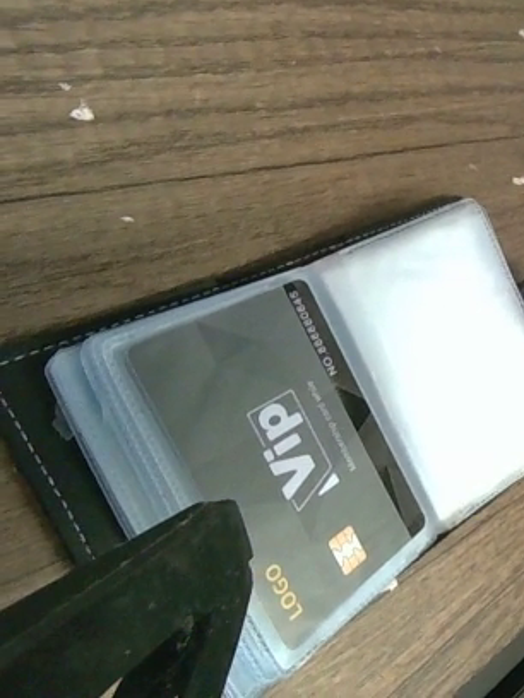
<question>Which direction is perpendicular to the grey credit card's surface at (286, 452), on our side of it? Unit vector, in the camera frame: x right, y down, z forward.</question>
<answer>(0.42, -0.19, -0.89)</answer>
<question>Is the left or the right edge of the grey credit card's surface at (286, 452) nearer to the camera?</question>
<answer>Left.</answer>
